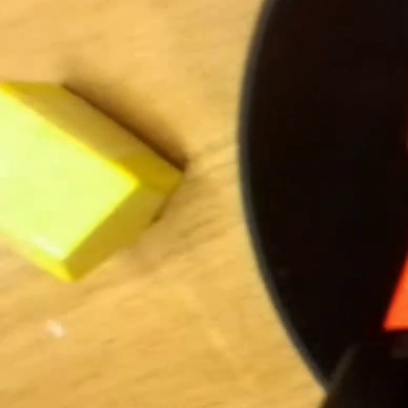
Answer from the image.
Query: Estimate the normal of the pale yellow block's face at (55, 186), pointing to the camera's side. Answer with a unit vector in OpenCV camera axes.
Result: [-0.18, -0.04, -0.98]
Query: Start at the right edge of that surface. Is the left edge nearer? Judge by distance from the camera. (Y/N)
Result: N
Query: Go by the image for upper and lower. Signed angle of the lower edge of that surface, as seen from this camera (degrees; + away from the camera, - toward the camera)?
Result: -3
